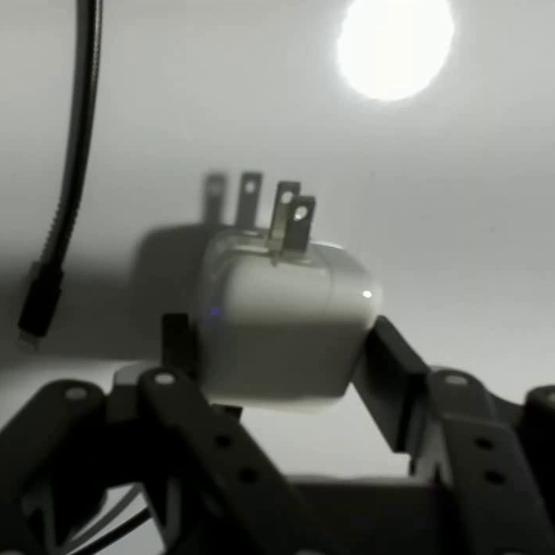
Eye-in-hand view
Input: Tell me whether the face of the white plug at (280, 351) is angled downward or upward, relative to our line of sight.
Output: down
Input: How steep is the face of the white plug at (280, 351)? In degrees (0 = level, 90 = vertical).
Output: 7°
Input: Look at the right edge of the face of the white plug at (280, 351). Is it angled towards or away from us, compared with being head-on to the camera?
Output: away
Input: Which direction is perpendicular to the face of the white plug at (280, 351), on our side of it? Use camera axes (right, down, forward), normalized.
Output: (0.27, 0.44, -0.86)
